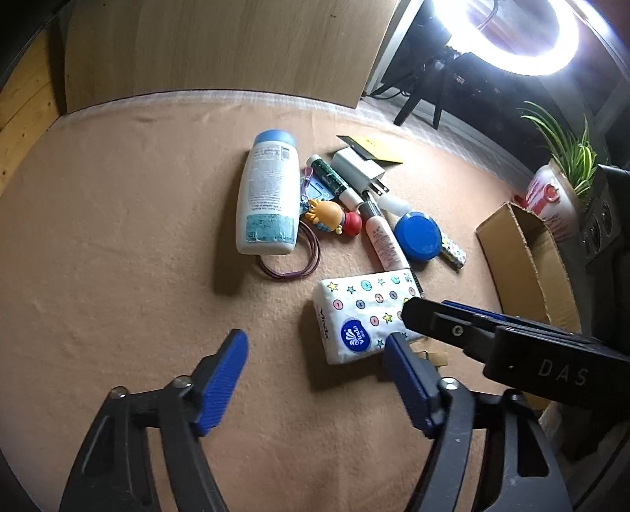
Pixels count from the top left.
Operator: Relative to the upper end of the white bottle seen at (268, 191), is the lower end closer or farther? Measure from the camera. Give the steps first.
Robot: Ends: lower (266, 255); upper (273, 129)
Axis, upper to lower (right, down, forward): x=0.08, y=0.86, z=-0.50
Result: Closer
